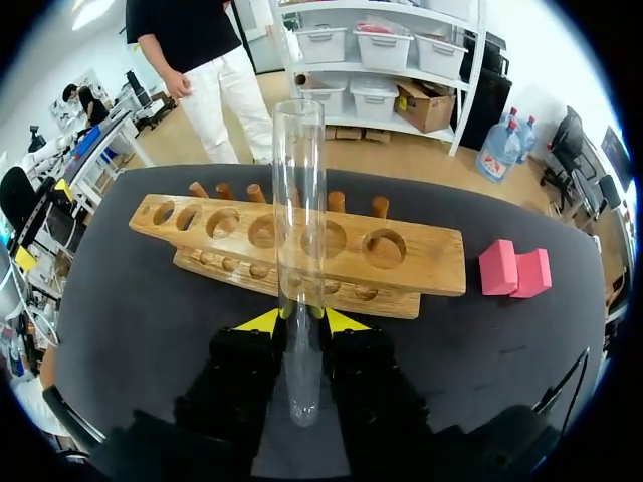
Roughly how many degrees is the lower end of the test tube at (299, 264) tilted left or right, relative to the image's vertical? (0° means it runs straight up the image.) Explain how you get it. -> Ends: lower (305, 426); upper (298, 99)
Result: Right by 1 degree
